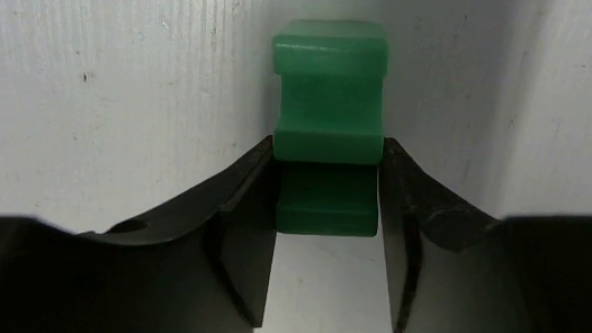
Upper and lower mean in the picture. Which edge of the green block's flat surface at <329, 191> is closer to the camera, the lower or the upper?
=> Lower.
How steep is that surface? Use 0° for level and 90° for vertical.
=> 56 degrees.
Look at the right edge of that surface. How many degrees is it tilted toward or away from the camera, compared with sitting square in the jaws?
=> 3 degrees away.
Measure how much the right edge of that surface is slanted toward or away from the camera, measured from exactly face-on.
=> 0 degrees.
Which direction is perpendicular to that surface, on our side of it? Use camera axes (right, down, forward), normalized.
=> [-0.06, -0.43, -0.90]
